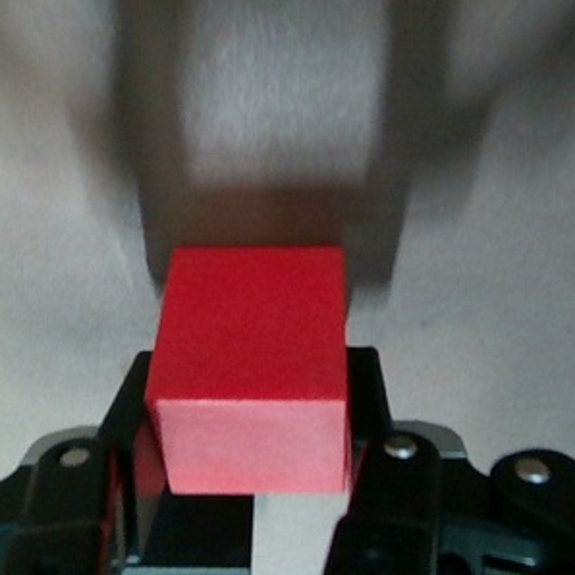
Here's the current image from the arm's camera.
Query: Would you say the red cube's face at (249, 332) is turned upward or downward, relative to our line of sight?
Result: up
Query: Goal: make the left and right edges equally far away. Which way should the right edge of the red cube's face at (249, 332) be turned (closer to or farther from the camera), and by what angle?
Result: turn it 5° farther from the camera
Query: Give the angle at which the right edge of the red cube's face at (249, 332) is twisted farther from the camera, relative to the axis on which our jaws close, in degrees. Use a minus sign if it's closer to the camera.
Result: 0
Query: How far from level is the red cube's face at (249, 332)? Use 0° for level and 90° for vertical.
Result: 90°
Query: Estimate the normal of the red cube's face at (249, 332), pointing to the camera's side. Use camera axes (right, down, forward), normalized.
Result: (-0.03, -0.63, -0.77)
